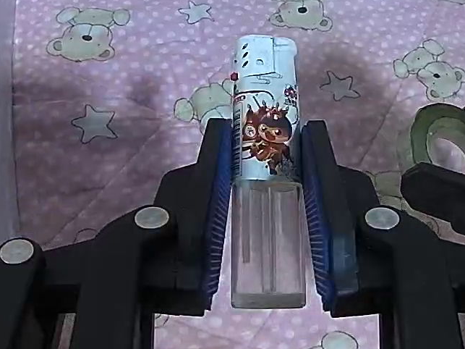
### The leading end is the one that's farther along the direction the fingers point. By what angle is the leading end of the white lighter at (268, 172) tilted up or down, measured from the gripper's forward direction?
up by 50 degrees

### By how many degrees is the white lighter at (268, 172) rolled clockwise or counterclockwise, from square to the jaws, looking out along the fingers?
counterclockwise by 2 degrees

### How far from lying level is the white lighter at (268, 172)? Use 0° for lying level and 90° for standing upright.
20 degrees

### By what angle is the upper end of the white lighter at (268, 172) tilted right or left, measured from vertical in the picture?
left by 2 degrees

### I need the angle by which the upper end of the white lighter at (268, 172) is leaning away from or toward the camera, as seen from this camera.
away from the camera by 5 degrees

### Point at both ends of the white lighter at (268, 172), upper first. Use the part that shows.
(264, 34) and (271, 308)

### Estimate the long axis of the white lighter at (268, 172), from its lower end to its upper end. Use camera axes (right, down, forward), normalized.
[-0.01, -1.00, 0.07]

